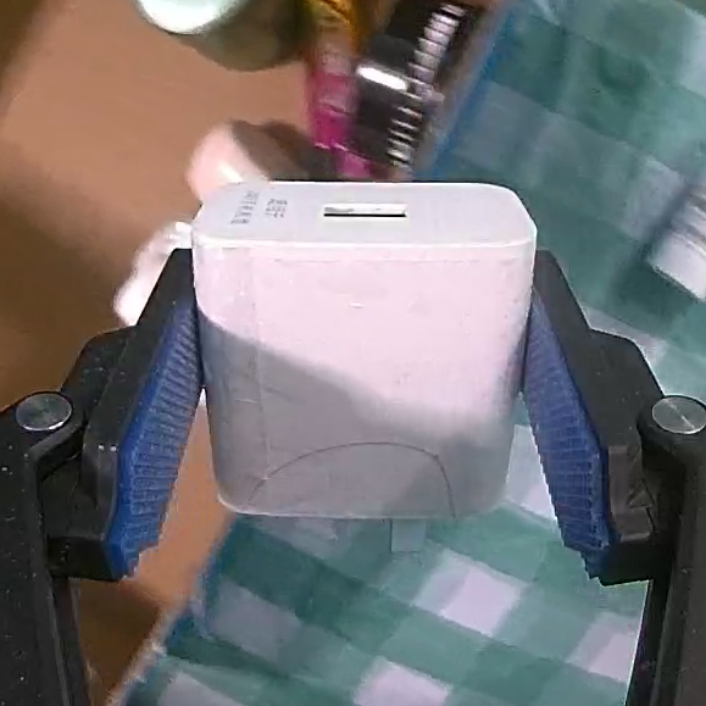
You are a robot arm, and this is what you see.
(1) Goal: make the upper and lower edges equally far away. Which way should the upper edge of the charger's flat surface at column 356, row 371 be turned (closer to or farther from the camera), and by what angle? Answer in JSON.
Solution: {"turn": "farther", "degrees": 31}
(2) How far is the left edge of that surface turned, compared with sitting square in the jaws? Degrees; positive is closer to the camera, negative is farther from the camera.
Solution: -1
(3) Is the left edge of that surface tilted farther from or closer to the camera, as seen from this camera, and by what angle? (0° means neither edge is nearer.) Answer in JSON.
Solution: {"direction": "farther", "degrees": 1}
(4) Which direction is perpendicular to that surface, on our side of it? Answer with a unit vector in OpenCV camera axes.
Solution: (-0.02, 0.50, -0.87)
